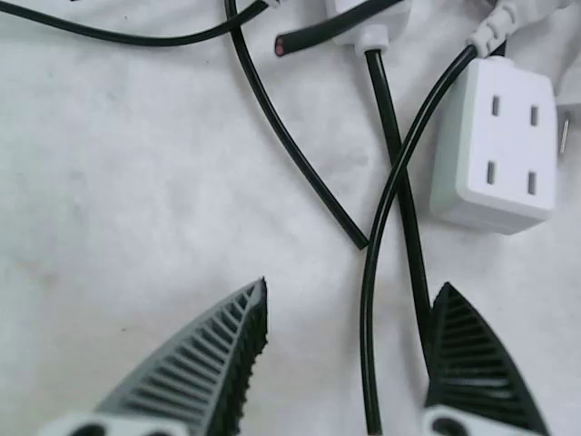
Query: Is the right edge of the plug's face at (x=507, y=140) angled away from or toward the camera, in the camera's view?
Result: away from the camera
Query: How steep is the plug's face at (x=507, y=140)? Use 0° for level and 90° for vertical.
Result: 18°
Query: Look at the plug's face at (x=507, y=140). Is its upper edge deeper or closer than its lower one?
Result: deeper
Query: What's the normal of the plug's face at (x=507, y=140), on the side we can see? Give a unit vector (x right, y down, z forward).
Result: (0.17, -0.25, -0.95)
